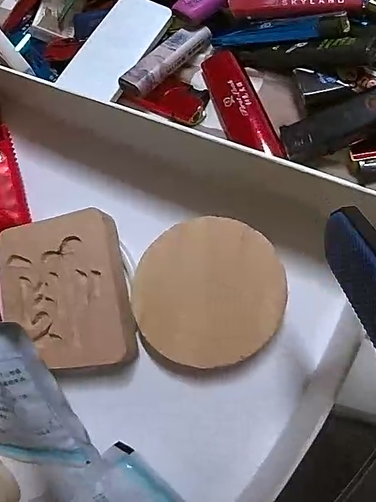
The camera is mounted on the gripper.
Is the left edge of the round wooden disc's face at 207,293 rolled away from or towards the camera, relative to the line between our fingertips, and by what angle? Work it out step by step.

Normal (right, down, forward): [-0.23, -0.14, -0.96]
Line between the fingertips: [1.00, -0.01, 0.09]
Result: away by 18°

